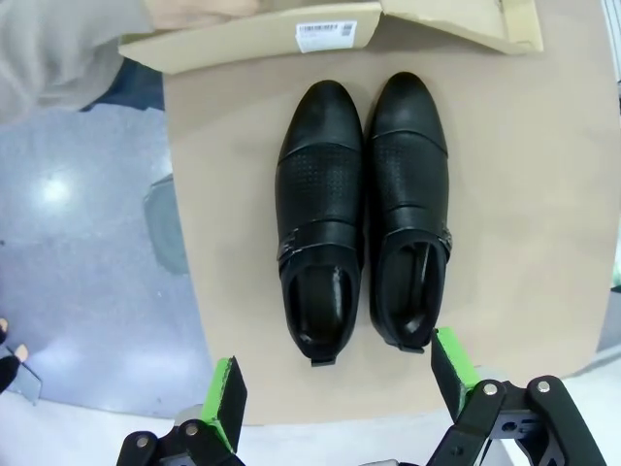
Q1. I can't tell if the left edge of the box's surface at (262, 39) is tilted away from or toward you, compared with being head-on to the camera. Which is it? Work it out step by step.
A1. Normal (right, down, forward): x=0.09, y=0.97, z=0.24
Result: Toward

